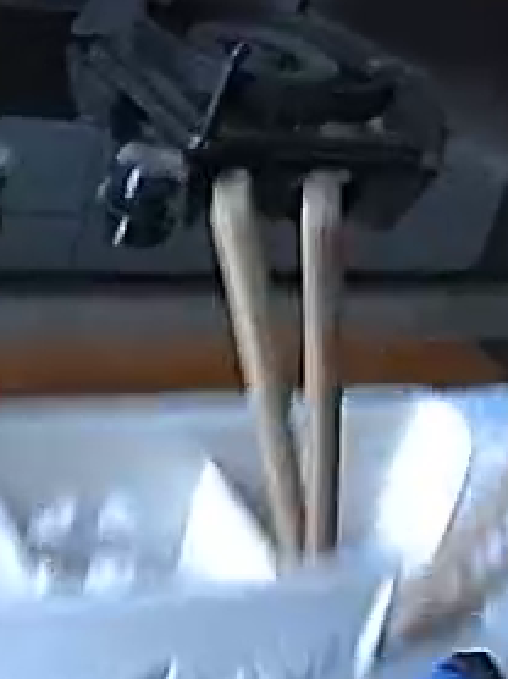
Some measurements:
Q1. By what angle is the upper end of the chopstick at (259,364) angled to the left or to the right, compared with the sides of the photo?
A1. 10 deg left.

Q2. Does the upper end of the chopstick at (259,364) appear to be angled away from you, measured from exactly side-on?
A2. No.

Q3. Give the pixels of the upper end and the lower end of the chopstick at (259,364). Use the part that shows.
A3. (224,173) and (292,555)

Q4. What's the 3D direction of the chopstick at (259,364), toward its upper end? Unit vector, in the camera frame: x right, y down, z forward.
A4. (-0.14, -0.77, -0.62)

